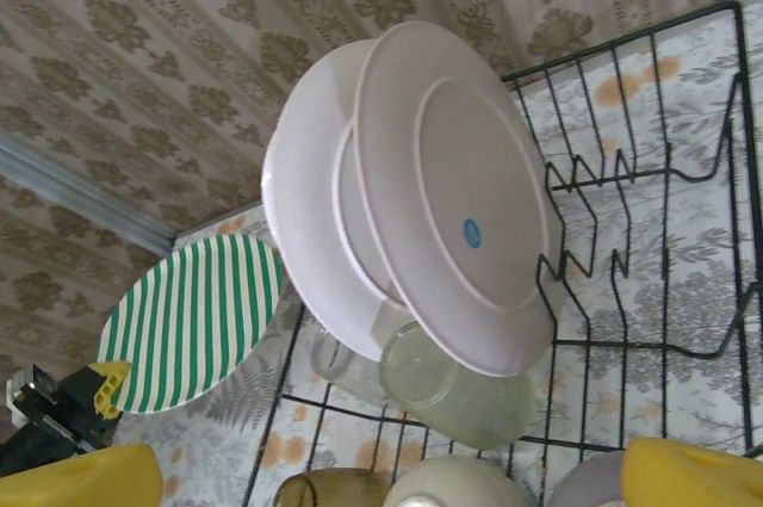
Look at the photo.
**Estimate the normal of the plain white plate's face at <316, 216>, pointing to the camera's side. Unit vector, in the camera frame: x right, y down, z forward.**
x=0.52, y=-0.03, z=-0.85

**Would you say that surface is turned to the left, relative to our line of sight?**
Nope.

